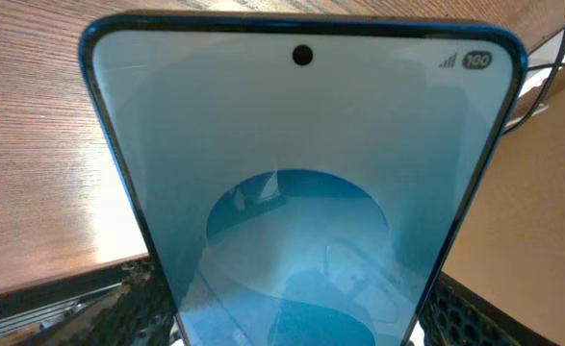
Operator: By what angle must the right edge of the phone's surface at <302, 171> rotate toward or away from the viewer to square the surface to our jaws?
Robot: turn it toward the viewer by 1°
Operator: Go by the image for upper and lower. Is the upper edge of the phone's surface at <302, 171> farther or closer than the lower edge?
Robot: closer
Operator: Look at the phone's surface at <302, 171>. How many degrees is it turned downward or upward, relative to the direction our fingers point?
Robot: down by 6°
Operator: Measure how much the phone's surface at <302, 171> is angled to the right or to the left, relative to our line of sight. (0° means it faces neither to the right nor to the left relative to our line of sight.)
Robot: 0°
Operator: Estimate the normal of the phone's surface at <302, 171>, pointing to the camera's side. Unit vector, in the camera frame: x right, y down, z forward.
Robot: x=-0.05, y=0.53, z=-0.85
